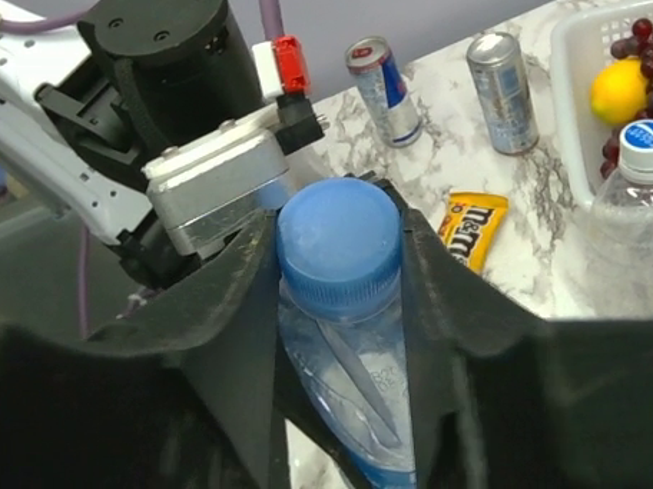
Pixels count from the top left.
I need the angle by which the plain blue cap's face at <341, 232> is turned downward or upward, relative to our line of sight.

upward by 27 degrees

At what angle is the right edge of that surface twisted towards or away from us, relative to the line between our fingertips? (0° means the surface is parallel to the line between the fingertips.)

towards us by 1 degree

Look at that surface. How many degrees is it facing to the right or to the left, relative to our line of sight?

to the left by 4 degrees

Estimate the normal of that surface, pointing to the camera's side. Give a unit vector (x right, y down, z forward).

x=-0.09, y=-0.44, z=-0.90

